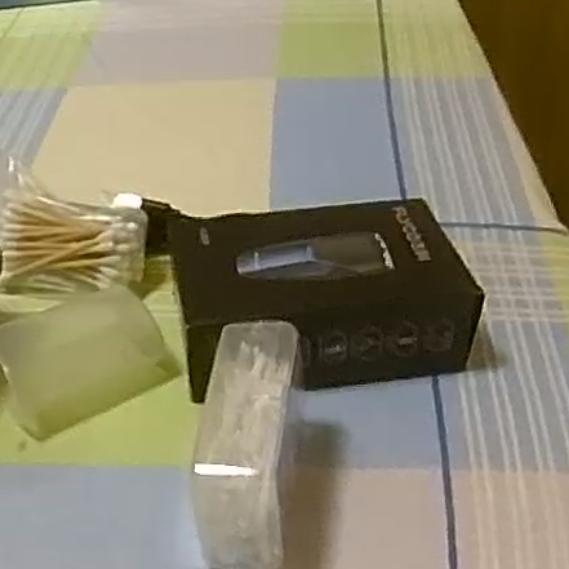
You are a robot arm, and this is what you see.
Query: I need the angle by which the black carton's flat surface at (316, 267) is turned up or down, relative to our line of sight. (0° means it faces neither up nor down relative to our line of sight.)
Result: 53° up.
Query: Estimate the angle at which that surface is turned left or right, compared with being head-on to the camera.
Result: 1° right.
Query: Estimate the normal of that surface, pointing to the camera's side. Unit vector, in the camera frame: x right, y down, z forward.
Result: (-0.01, -0.79, -0.62)
